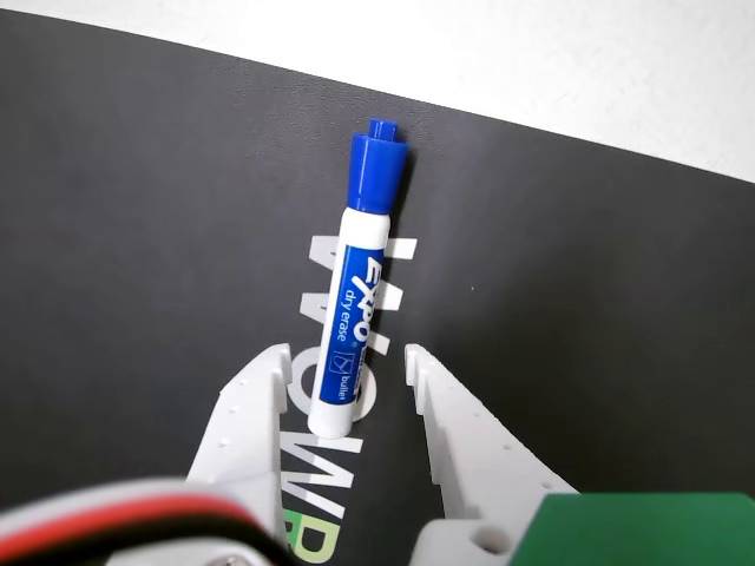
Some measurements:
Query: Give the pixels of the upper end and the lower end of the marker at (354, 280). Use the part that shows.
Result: (383, 120) and (325, 437)
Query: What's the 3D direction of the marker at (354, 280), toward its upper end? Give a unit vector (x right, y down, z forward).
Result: x=0.19, y=-0.92, z=-0.34
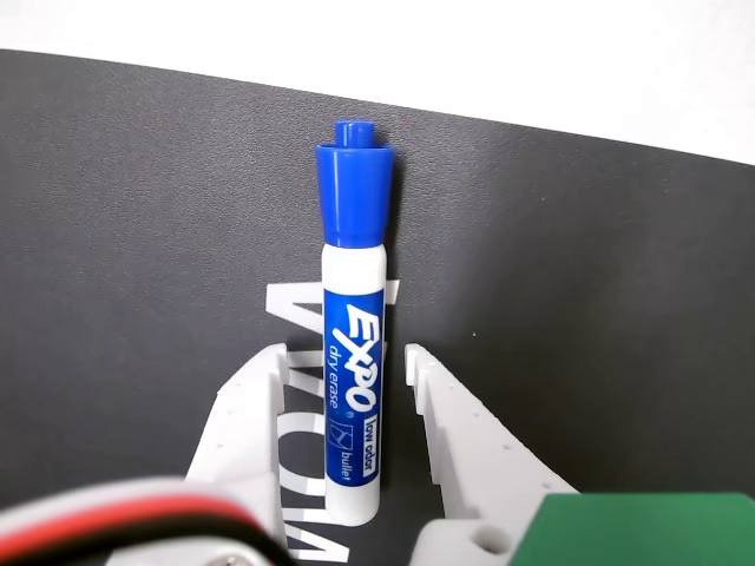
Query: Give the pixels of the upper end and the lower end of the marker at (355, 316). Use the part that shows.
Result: (357, 121) and (352, 525)
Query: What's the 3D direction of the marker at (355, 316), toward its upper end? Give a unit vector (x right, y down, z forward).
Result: x=0.03, y=-0.94, z=-0.34
